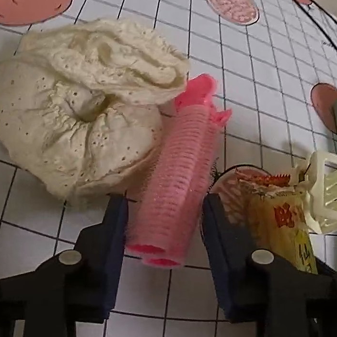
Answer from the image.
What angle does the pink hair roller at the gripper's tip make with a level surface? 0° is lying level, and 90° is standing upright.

10°.

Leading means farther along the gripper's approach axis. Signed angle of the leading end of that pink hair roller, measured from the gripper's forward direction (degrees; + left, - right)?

-18

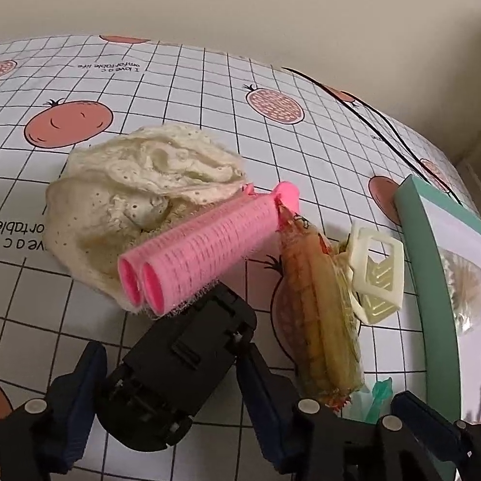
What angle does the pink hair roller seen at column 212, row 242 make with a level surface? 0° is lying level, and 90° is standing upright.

14°.

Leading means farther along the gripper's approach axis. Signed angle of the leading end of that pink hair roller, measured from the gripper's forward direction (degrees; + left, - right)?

-46

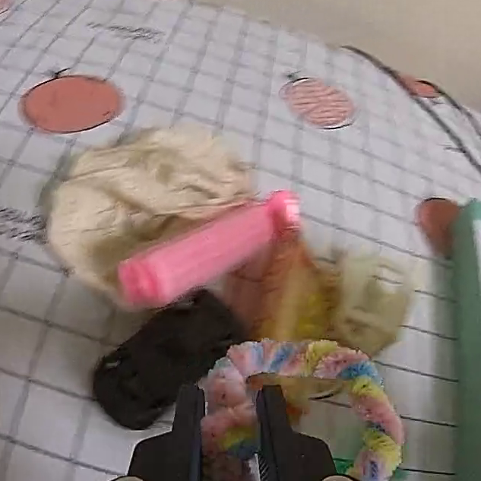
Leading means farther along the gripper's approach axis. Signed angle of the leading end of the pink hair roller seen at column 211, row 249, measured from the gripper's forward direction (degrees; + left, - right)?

-39

